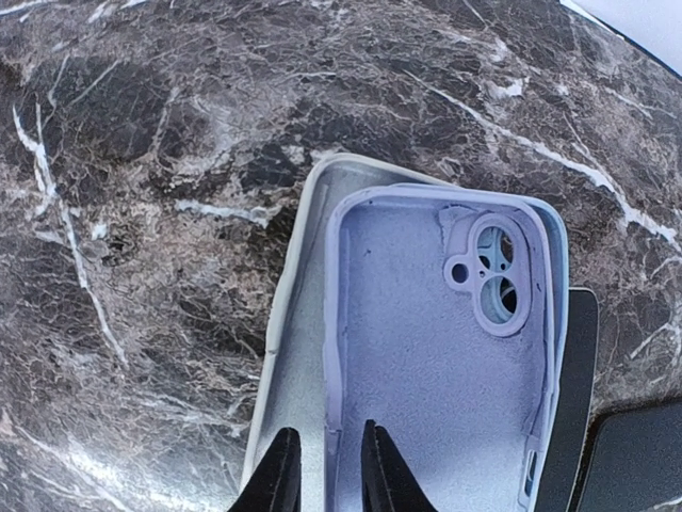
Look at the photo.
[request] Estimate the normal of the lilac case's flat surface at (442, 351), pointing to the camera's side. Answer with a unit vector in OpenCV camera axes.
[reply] [0.12, -0.12, -0.99]
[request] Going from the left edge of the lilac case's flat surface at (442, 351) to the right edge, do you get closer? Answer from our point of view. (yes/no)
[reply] No.
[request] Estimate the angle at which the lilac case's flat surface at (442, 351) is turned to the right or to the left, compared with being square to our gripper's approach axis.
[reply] Right by 7 degrees.
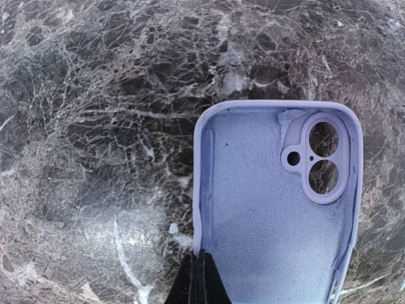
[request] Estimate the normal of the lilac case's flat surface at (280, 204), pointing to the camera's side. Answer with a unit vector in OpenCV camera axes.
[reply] [-0.03, 0.04, -1.00]
